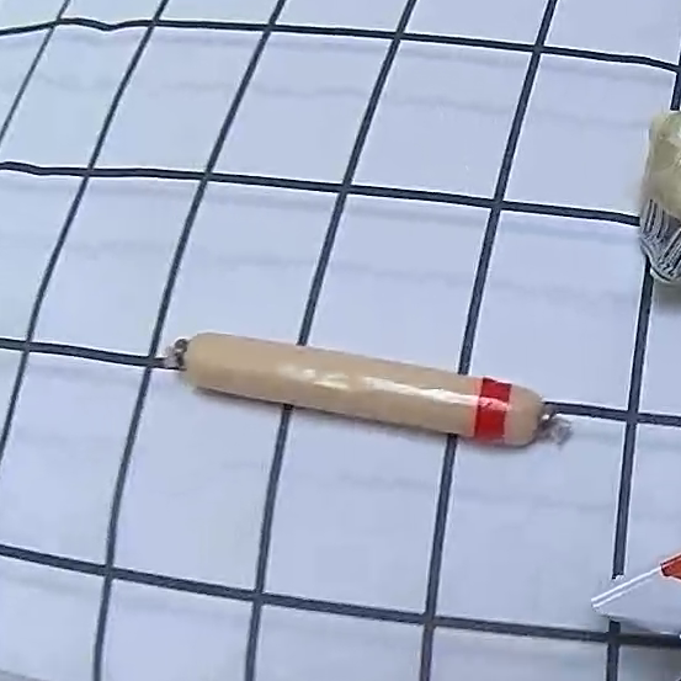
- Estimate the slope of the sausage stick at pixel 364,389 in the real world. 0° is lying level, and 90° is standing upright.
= 1°
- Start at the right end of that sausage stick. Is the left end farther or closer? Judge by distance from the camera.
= Farther
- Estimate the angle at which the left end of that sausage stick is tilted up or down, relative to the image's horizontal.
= Up by 10°
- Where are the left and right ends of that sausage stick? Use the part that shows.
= 169,355 and 564,423
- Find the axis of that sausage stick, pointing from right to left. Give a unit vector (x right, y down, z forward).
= x=-0.94, y=-0.16, z=0.30
